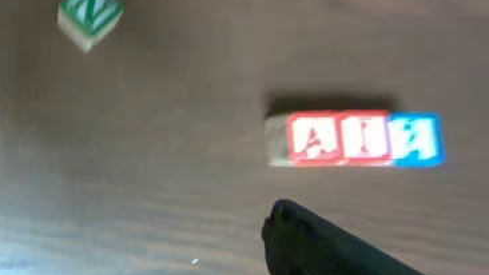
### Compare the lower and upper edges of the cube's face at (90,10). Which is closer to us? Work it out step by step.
Normal (right, down, forward): [0.42, -0.07, -0.91]
Result: lower

